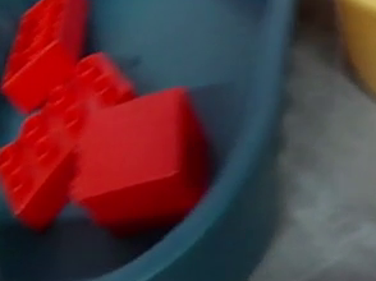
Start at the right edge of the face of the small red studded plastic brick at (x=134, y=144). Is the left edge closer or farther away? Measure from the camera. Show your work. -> Normal (right, down, forward): x=-0.35, y=-0.48, z=-0.81
Result: farther away
